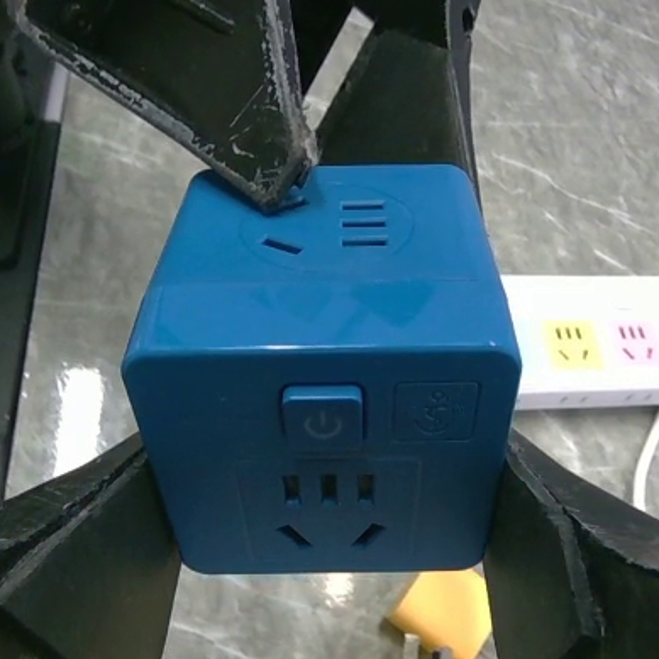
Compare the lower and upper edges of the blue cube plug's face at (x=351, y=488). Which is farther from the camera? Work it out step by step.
Normal (right, down, forward): (-0.03, 0.60, -0.80)
Result: Lower
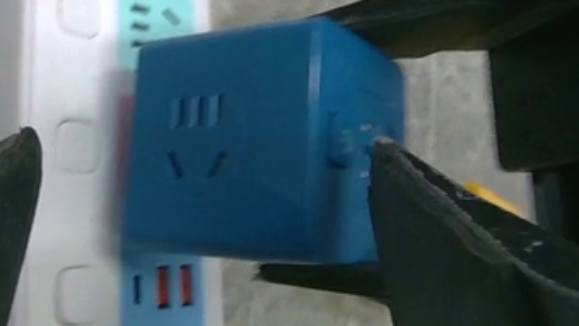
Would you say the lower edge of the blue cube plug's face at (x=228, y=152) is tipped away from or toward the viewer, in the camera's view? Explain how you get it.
Normal (right, down, forward): (-0.49, -0.12, -0.86)
Result: Toward
